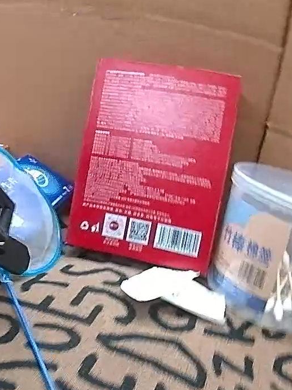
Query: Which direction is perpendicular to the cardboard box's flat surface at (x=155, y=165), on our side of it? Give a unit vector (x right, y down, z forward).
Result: x=-0.21, y=-0.07, z=-0.97
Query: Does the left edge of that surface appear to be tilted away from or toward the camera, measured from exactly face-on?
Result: away
